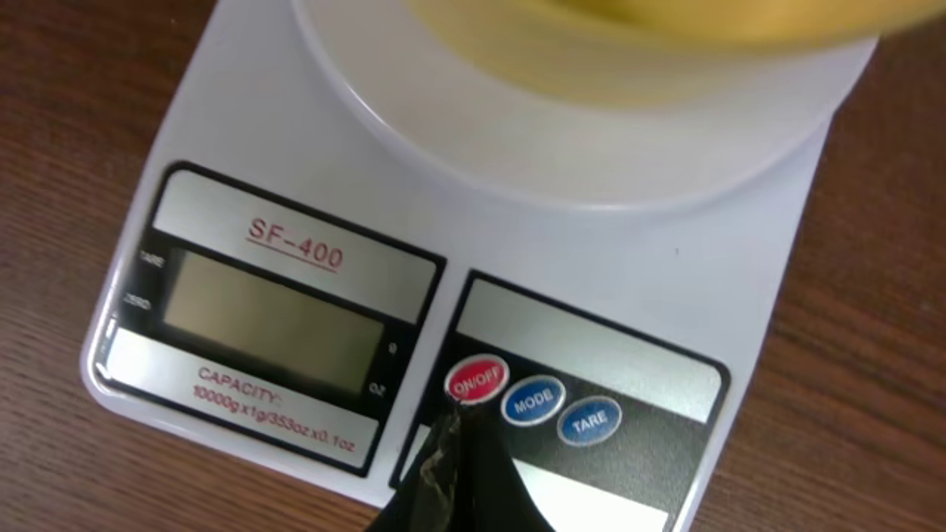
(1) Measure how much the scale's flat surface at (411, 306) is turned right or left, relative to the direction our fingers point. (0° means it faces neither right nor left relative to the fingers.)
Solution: Right by 2 deg
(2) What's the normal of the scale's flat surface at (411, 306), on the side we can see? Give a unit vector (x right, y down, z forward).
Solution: [0.02, 0.01, -1.00]
